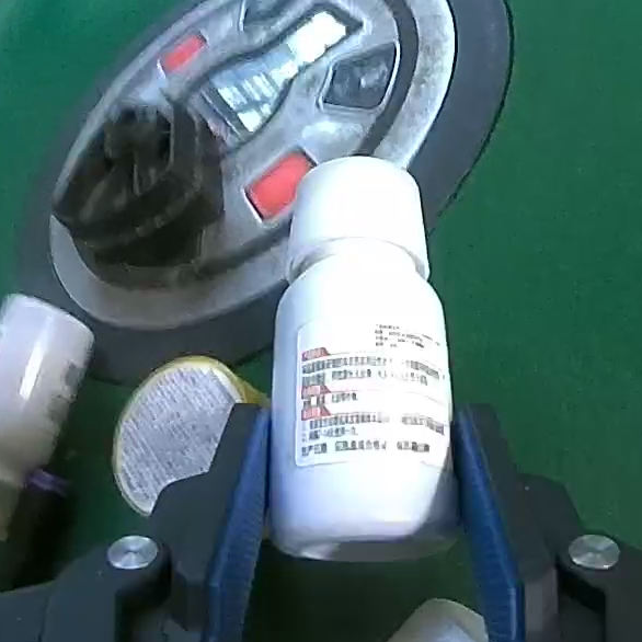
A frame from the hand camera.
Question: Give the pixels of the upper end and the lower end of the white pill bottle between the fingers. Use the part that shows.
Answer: (355, 157) and (359, 560)

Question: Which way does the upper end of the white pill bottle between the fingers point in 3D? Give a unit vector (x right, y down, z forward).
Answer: (0.02, -0.83, 0.56)

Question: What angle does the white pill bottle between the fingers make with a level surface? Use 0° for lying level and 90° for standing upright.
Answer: 5 deg

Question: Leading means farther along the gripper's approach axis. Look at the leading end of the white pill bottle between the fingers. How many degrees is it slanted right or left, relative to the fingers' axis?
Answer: left by 1 deg

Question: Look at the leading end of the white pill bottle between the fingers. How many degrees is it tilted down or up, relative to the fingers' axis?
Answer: up by 34 deg

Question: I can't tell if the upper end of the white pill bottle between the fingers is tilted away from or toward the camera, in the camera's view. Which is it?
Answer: away from the camera

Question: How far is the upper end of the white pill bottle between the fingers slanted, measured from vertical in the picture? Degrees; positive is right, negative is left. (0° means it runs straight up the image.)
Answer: -1

